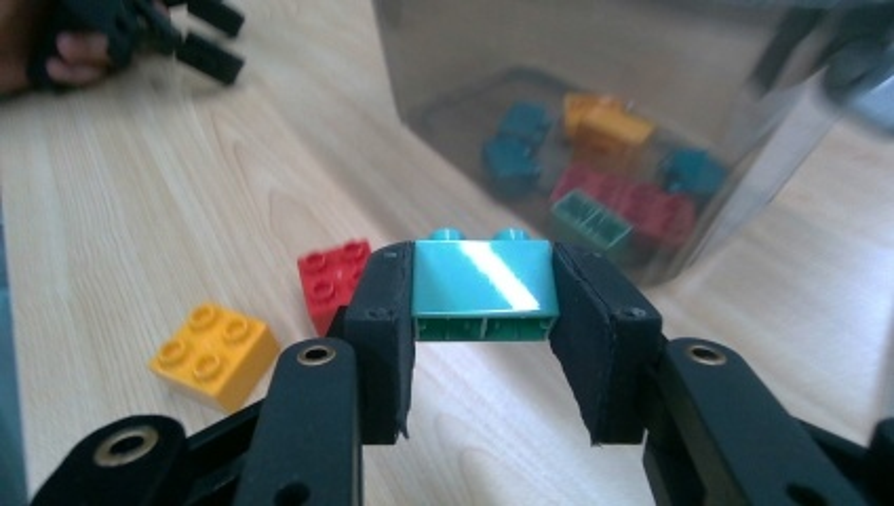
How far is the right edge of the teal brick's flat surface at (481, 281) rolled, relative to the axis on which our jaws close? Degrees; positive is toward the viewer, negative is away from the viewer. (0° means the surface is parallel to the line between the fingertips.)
1

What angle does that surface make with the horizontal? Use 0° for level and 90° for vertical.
5°

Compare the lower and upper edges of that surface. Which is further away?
Upper

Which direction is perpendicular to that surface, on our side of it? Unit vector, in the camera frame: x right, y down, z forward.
x=-0.01, y=-0.59, z=-0.80

